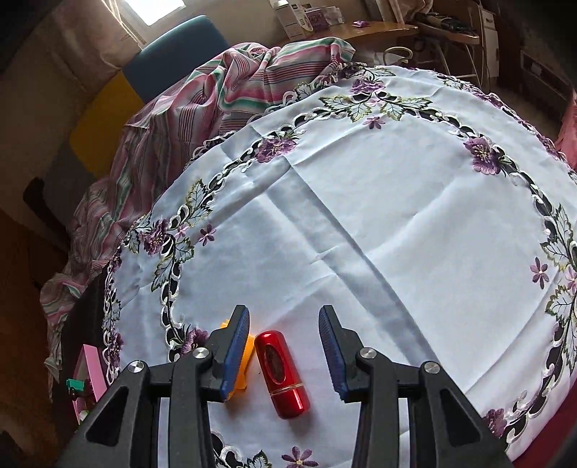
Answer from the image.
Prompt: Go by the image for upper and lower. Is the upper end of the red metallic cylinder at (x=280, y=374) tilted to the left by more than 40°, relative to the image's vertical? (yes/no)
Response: No

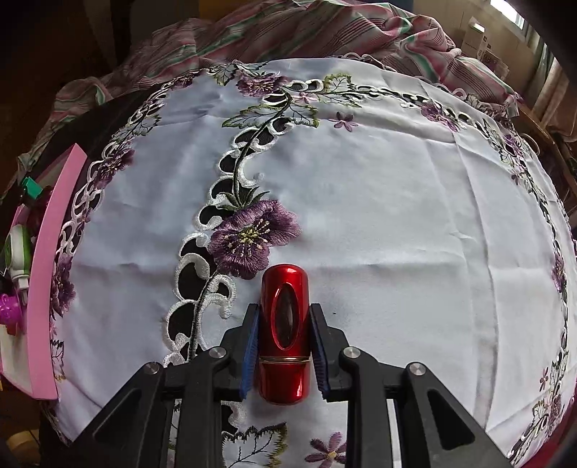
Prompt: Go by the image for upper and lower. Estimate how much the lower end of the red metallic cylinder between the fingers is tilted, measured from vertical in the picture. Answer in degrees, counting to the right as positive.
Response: 0

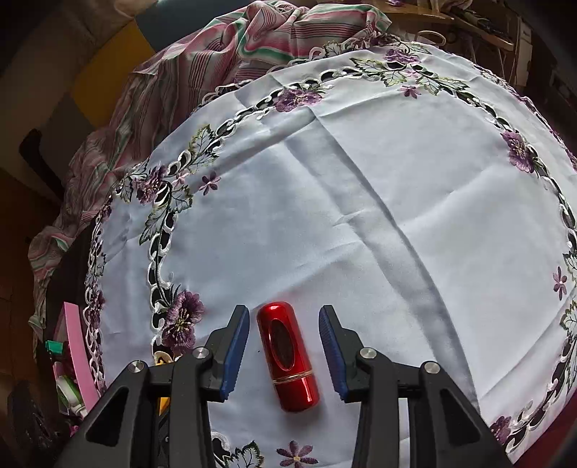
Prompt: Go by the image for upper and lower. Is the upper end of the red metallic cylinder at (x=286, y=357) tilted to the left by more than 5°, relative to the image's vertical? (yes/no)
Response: Yes

